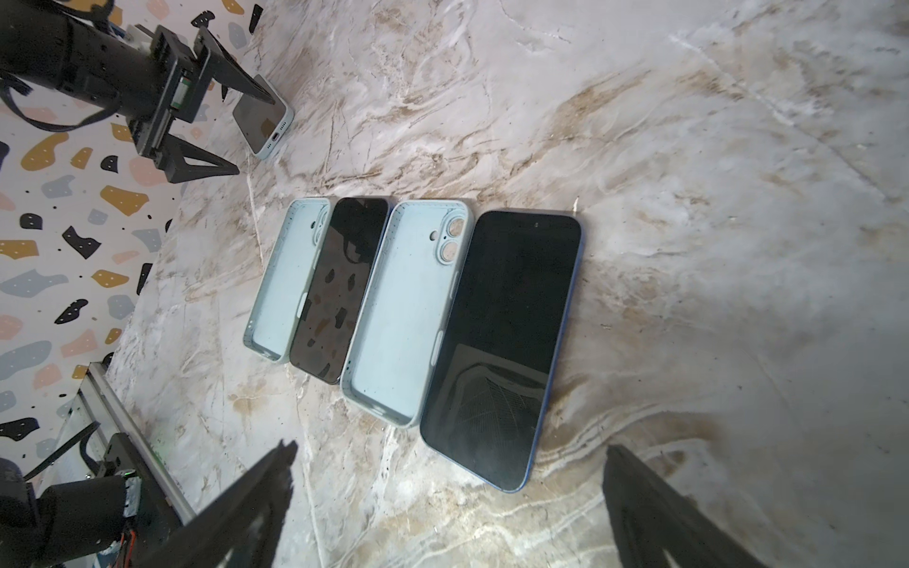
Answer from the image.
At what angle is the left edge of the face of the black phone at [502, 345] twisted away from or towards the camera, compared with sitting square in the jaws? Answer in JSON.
{"direction": "away", "degrees": 30}
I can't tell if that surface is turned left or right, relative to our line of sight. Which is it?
left
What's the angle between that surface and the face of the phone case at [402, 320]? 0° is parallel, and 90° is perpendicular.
1 degree
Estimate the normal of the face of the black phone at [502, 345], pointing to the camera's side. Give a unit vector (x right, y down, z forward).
[-0.48, -0.25, -0.84]
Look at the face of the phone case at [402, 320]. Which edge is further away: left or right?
left
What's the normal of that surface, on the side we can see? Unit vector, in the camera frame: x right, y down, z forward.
[-0.47, -0.27, -0.84]
